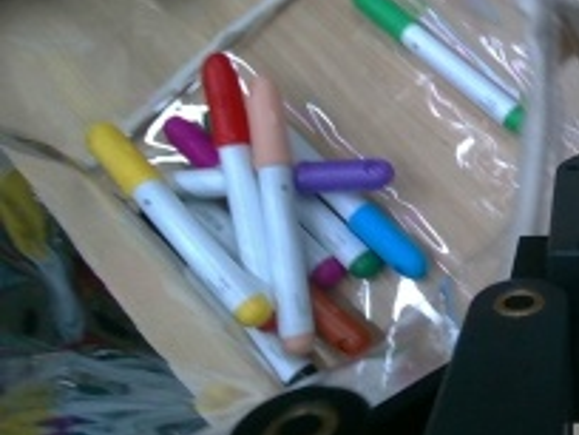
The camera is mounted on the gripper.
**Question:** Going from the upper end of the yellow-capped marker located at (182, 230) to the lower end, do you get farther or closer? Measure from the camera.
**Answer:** closer

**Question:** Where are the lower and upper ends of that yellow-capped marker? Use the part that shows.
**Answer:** (263, 323) and (91, 126)

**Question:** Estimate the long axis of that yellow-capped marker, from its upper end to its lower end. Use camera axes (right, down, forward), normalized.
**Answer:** x=0.57, y=0.67, z=-0.48

